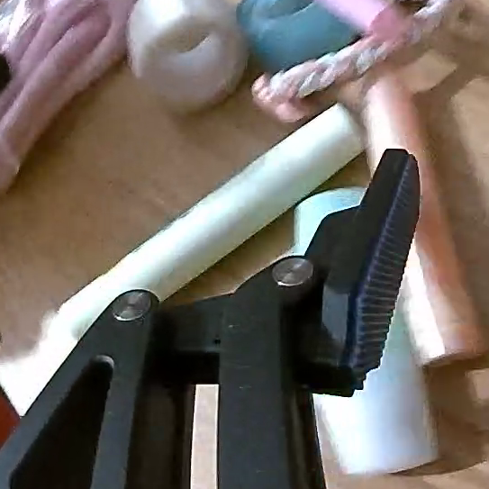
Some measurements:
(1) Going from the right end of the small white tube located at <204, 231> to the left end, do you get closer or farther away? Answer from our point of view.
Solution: Farther away.
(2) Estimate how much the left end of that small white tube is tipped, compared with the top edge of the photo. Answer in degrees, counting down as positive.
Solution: 34
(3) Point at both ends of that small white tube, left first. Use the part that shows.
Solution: <54, 331> and <359, 128>
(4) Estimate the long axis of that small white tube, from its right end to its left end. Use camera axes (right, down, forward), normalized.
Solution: [-0.82, 0.56, 0.15]
